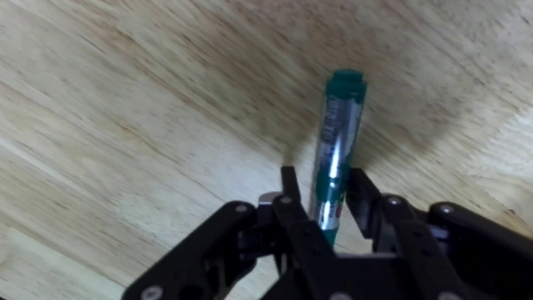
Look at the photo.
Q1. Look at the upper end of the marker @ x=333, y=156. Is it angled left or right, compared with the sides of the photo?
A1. Right.

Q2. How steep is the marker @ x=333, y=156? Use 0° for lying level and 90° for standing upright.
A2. 0°.

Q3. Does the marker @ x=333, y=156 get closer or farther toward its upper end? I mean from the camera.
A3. Closer.

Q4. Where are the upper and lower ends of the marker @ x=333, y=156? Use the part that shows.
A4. x=348, y=69 and x=319, y=243

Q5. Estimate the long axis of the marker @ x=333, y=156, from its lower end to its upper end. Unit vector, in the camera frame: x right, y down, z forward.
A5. x=0.07, y=-0.93, z=-0.37

